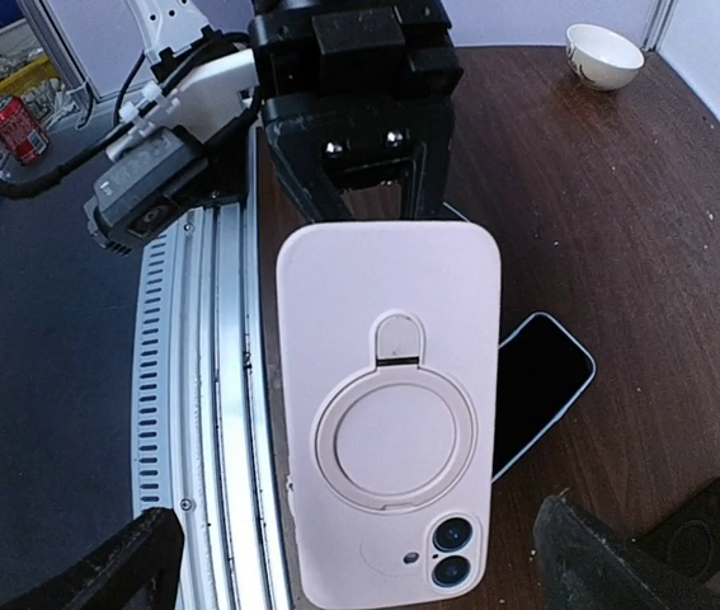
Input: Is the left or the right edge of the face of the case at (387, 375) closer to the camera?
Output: Left
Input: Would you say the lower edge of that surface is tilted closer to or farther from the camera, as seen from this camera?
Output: Farther
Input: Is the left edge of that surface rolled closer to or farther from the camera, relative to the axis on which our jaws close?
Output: Closer
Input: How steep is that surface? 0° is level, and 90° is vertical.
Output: 35 deg
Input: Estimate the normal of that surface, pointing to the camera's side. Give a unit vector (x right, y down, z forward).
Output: (0.15, 0.12, -0.98)
